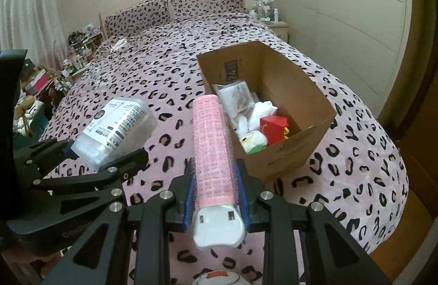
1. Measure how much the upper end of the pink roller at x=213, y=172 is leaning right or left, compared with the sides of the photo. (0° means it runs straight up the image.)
Left by 5°.
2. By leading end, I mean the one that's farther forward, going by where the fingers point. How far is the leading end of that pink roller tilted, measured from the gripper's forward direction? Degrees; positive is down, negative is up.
-38
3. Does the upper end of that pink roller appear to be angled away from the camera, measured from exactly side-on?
Yes.
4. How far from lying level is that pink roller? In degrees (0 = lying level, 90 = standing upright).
6°.
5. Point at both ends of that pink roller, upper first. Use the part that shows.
x=207, y=95 and x=220, y=248
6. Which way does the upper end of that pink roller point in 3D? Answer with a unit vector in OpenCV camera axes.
(-0.09, -0.88, 0.47)
